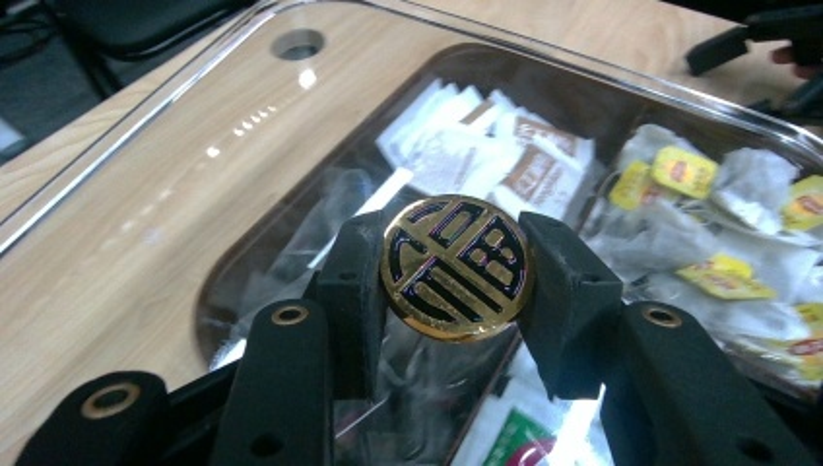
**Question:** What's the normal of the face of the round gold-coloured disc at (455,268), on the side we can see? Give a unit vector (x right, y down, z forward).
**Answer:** (-0.02, -0.51, -0.86)

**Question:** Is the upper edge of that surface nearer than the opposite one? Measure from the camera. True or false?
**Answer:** False.

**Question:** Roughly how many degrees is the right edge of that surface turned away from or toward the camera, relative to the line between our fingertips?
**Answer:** Toward by 1 degree.

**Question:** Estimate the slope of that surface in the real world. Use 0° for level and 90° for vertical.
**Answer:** 2 degrees.

